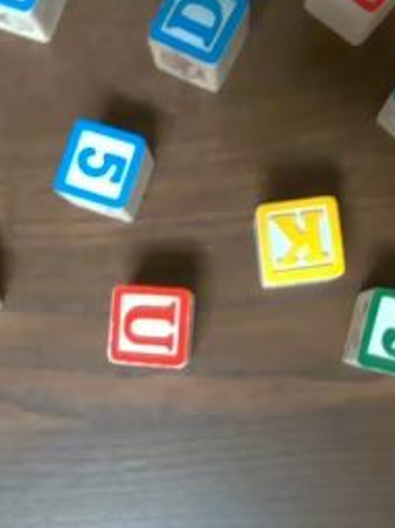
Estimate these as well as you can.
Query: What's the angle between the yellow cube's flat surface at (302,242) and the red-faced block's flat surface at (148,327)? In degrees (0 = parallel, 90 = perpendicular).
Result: 0 degrees
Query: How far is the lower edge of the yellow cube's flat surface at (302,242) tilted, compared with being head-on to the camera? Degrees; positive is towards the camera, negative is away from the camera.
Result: 7
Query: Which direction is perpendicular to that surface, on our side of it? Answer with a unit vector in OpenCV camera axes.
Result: [-0.07, -0.10, -0.99]
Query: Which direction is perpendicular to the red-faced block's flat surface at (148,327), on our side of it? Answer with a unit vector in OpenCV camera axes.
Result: [-0.07, -0.10, -0.99]
